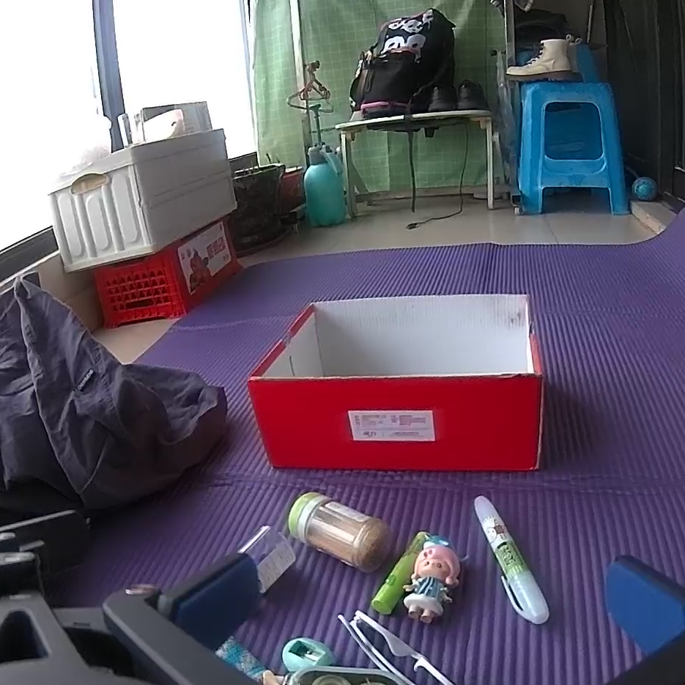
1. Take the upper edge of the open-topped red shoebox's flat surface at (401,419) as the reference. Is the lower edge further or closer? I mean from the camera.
Further.
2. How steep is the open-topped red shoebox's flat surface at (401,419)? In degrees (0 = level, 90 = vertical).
87 degrees.
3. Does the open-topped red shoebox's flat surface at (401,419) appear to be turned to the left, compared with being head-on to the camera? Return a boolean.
True
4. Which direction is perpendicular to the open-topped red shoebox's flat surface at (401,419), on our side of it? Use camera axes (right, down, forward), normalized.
[-0.25, 0.47, -0.85]
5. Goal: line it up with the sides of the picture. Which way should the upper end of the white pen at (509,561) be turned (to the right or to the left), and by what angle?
Turn it to the right by 25 degrees.
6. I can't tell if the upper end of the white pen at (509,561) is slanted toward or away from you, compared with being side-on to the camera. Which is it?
Away from me.
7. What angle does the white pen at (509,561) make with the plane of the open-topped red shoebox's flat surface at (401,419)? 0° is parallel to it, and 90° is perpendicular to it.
70 degrees.
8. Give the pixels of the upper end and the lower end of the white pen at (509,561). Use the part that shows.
(479,496) and (539,626)
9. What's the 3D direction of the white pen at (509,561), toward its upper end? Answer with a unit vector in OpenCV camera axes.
[-0.09, -0.41, 0.91]
